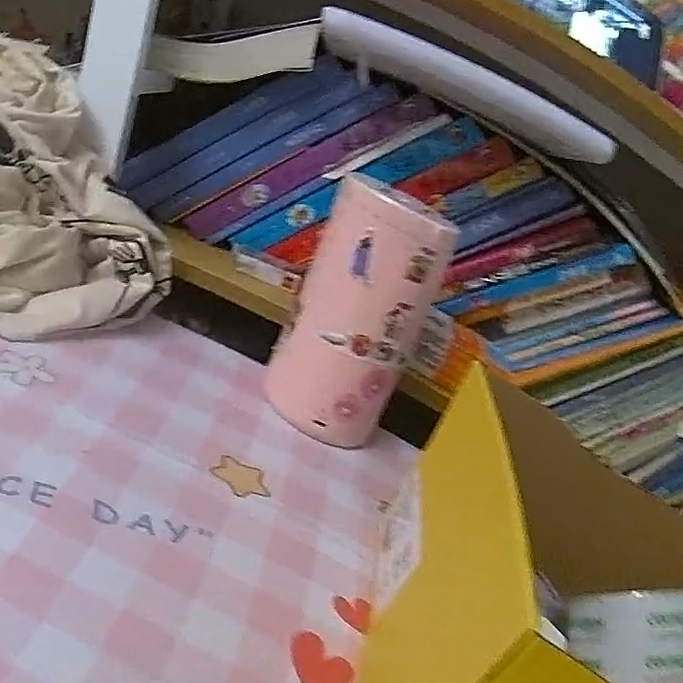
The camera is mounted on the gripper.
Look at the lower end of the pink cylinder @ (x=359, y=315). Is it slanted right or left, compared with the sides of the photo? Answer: left
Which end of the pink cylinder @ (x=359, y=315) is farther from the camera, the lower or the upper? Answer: lower
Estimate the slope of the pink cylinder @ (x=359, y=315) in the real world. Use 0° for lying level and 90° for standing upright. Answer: 89°
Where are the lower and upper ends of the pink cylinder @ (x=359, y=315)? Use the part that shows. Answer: (x=304, y=432) and (x=406, y=195)
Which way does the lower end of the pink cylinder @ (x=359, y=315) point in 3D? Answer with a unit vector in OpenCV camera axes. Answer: (-0.42, 0.85, 0.31)
